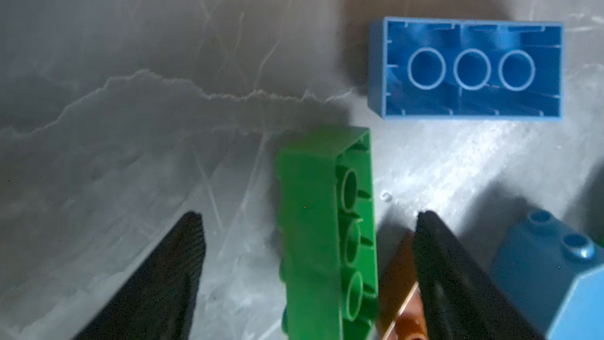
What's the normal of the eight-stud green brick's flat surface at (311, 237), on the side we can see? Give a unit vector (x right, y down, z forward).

[-0.56, 0.33, -0.76]

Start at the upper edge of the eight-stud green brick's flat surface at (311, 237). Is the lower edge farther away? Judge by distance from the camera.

yes

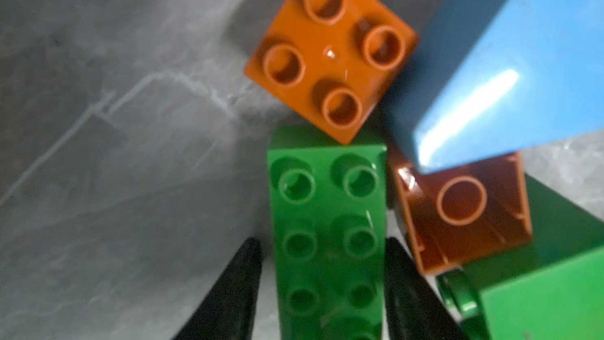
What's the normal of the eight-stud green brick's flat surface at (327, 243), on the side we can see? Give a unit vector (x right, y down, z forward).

[-0.03, 0.41, -0.91]

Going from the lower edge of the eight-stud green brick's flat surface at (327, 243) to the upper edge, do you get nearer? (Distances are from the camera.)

yes

